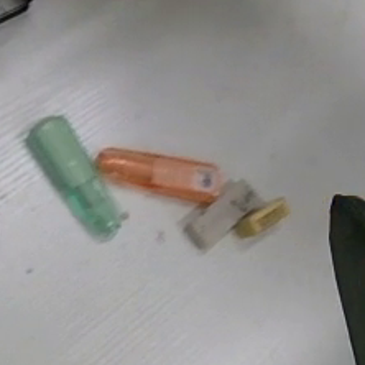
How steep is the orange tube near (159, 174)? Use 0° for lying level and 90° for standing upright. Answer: 2°
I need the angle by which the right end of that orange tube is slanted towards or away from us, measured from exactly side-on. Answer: away by 12°
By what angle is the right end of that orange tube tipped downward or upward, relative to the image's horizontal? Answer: down by 13°
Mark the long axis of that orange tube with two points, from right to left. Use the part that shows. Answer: (221, 189) and (97, 159)
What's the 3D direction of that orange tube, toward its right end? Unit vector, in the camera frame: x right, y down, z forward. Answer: x=0.94, y=0.22, z=0.25
